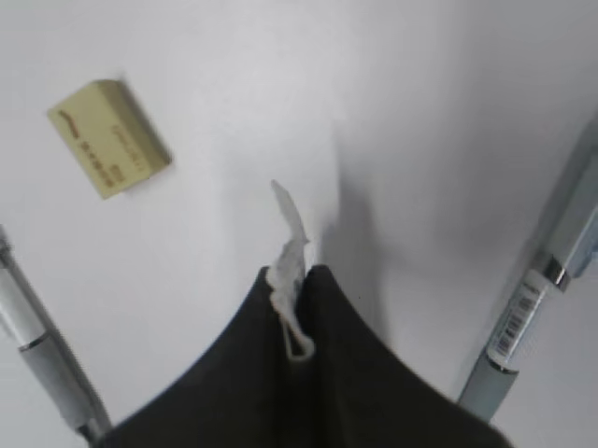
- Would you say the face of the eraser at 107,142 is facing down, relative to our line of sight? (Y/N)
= Y
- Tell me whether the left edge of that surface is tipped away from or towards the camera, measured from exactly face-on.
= away
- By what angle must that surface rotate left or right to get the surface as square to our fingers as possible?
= turn it right by 8°
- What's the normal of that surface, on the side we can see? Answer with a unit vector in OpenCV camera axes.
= (-0.11, 0.37, -0.92)
